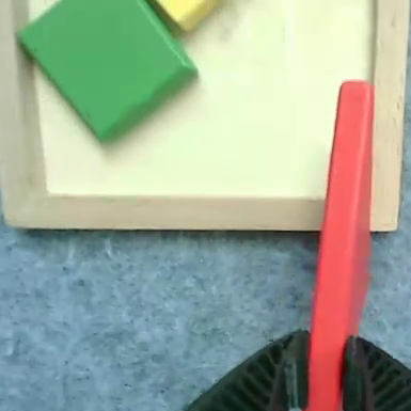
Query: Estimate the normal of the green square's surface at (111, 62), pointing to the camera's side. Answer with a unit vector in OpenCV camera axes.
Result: x=-0.28, y=0.11, z=-0.96
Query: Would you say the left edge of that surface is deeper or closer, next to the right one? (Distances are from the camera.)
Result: deeper
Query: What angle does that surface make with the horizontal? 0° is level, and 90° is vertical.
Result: 0 deg
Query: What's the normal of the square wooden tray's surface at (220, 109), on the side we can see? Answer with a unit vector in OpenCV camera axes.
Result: x=-0.28, y=0.08, z=-0.96
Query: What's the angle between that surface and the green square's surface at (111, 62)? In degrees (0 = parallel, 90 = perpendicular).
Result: 1 deg
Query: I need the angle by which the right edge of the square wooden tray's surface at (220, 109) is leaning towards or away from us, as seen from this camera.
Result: 14 deg towards
